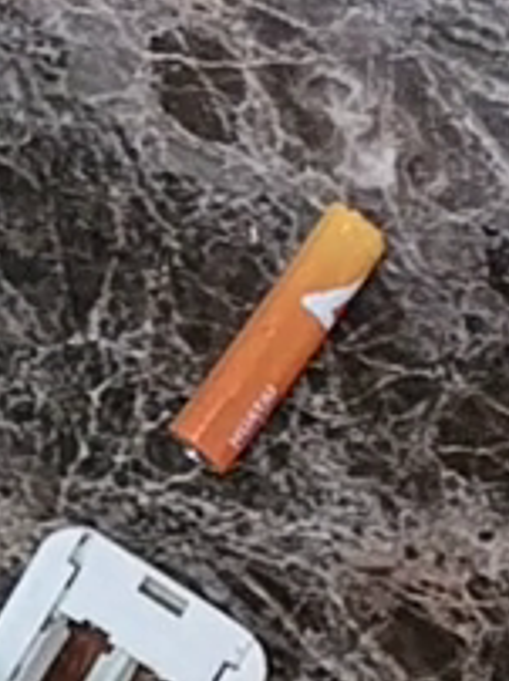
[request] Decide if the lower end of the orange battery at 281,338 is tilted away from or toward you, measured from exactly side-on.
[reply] toward
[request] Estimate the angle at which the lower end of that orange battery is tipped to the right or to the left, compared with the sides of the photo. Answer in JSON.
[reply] {"direction": "left", "degrees": 35}
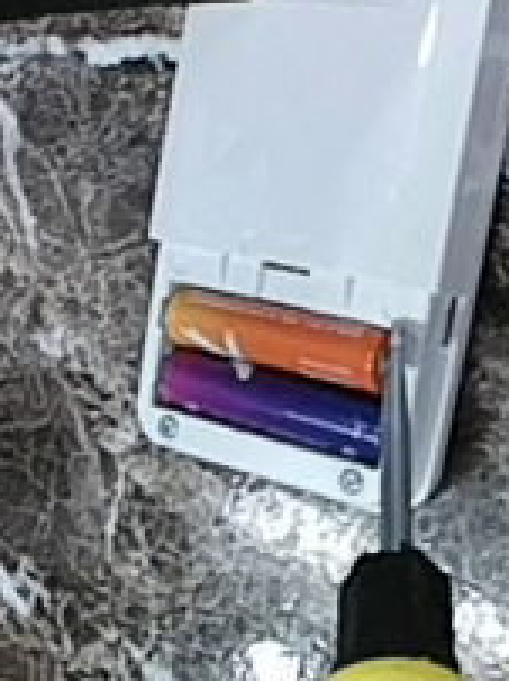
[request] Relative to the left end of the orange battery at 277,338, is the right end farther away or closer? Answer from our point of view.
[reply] closer
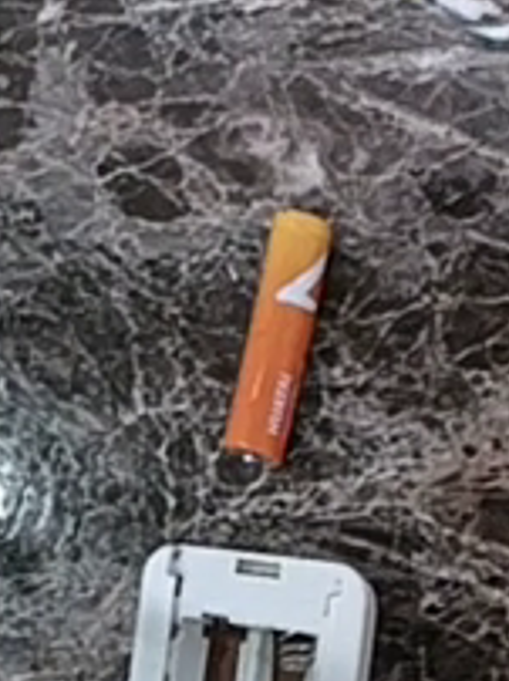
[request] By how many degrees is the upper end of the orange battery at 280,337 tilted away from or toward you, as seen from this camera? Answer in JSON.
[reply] {"direction": "away", "degrees": 15}
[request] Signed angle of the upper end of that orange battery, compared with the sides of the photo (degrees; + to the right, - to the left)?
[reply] 12
